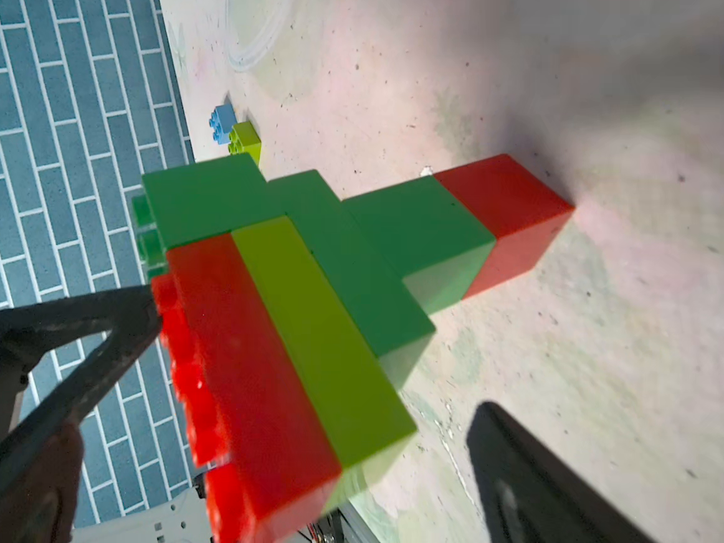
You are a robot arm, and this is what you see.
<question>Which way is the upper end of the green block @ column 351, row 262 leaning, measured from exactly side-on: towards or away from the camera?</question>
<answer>away</answer>
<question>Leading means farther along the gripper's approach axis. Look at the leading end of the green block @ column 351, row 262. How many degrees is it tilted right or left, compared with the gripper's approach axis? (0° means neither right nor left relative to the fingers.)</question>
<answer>31° left</answer>
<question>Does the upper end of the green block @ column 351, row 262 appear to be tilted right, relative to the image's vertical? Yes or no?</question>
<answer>no</answer>
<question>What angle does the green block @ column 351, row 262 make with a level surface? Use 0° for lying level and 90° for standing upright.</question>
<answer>5°</answer>
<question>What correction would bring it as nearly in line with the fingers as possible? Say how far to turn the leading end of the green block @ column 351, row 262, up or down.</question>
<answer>turn it 23° down</answer>
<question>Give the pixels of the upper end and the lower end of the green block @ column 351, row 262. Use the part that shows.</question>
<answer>column 285, row 169 and column 426, row 367</answer>
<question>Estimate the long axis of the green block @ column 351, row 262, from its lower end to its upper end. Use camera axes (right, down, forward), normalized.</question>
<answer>(-0.57, -0.75, 0.32)</answer>
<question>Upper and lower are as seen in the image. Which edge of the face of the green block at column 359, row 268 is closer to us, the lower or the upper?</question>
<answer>lower</answer>
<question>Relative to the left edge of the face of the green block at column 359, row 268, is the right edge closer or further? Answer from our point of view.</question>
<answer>further</answer>
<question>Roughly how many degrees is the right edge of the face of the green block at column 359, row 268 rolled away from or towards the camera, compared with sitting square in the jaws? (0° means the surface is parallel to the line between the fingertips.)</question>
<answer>6° away</answer>
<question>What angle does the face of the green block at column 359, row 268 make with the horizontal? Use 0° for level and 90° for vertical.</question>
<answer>89°</answer>
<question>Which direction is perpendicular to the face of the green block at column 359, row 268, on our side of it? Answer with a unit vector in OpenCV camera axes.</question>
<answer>(0.28, -0.55, -0.79)</answer>
